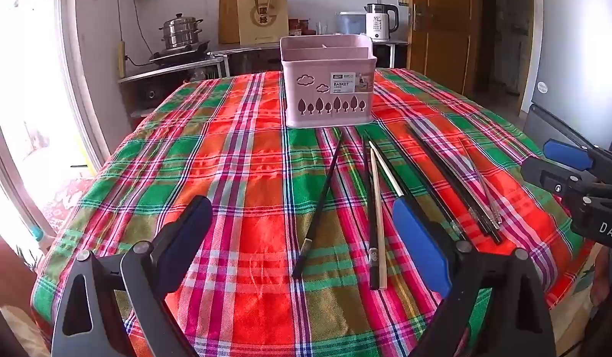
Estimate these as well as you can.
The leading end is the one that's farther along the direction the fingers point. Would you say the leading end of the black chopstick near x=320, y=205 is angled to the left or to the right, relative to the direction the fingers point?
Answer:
right
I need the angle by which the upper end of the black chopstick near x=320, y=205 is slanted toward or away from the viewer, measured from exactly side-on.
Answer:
48 degrees away
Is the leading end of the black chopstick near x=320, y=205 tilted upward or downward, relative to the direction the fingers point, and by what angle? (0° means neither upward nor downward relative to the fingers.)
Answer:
14 degrees up
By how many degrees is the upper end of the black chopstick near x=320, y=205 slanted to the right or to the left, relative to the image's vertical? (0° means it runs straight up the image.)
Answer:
18 degrees right
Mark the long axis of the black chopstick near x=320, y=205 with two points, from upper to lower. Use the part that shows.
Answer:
x=342, y=131 and x=295, y=278
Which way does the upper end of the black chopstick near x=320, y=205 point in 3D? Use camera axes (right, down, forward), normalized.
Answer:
[0.27, -0.63, 0.73]
